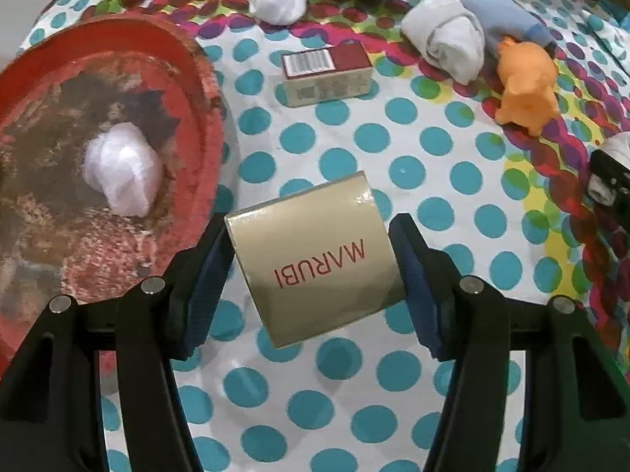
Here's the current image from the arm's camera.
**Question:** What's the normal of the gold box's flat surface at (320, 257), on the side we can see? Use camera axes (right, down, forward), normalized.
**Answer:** x=0.13, y=0.01, z=-0.99

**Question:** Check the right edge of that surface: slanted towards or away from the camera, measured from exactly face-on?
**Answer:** Away from the camera

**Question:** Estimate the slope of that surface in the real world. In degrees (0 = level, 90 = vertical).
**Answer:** 18 degrees

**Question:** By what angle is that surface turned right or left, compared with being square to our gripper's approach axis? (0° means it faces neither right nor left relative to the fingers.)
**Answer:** 7 degrees right

